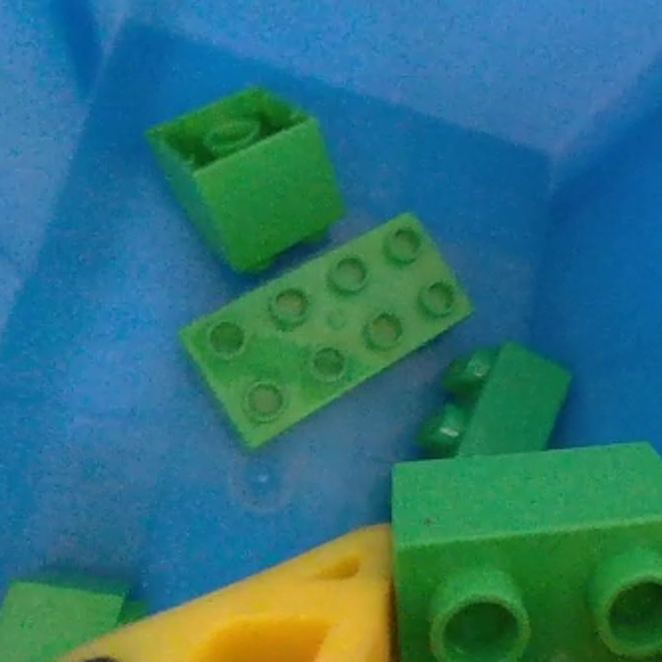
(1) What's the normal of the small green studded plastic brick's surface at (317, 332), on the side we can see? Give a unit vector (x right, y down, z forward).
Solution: (0.13, -0.21, -0.97)
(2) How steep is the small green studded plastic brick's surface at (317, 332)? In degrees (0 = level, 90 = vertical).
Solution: 3 deg
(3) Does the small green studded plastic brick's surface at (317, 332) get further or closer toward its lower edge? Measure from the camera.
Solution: closer
